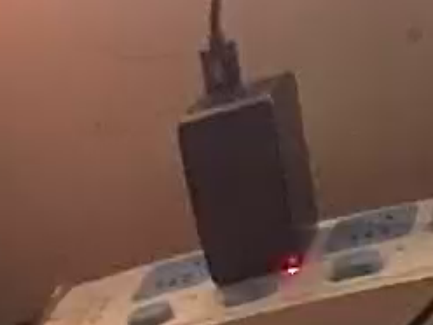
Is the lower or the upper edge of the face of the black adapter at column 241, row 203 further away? Lower
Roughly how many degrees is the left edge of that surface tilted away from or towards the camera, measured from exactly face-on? 7 deg away
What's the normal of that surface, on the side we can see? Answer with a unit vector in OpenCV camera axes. (-0.14, 0.31, -0.94)
